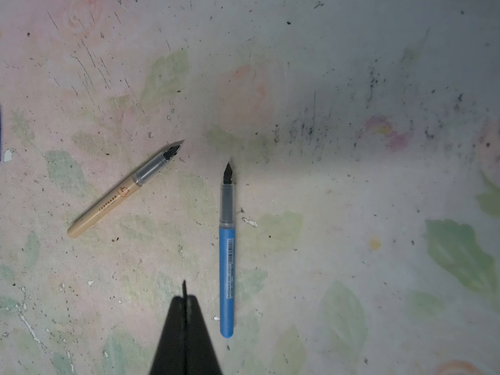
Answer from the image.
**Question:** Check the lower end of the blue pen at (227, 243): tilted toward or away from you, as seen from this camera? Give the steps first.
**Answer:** Ends: lower (227, 337); upper (227, 163)
Axis, upper to lower (right, down, forward): x=-0.02, y=1.00, z=0.10
Result: away from me

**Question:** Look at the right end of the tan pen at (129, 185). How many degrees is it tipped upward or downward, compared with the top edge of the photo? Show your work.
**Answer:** Ends: right (183, 140); left (69, 236)
Result: upward by 40°

